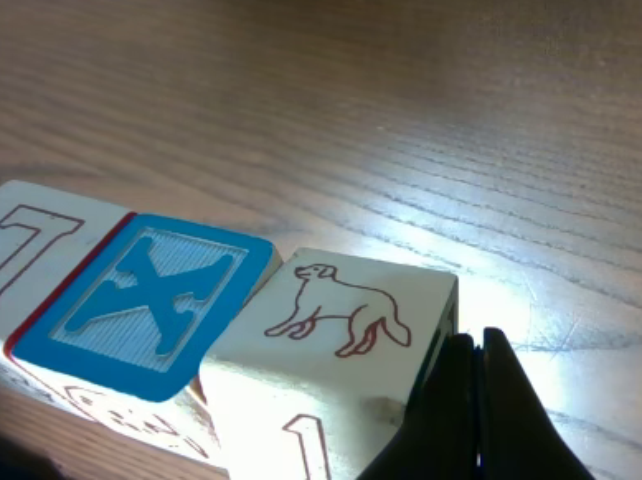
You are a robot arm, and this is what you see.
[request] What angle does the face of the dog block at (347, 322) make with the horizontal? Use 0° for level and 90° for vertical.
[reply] 68°
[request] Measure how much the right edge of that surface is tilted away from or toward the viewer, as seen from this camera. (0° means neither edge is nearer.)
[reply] 11° toward
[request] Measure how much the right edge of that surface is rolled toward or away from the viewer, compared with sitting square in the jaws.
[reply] 1° toward
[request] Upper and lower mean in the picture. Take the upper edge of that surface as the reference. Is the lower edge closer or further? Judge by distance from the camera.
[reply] closer
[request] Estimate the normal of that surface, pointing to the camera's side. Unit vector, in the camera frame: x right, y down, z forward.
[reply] x=-0.16, y=-0.77, z=-0.62
